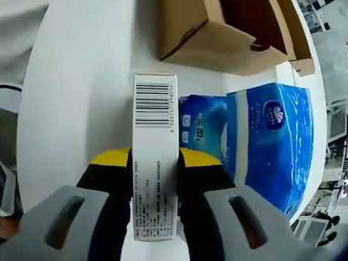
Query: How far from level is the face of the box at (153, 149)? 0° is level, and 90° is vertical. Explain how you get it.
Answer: Normal (right, down, forward): x=0.21, y=-0.01, z=-0.98
Up: x=0.48, y=0.03, z=-0.88
Result: 16 degrees
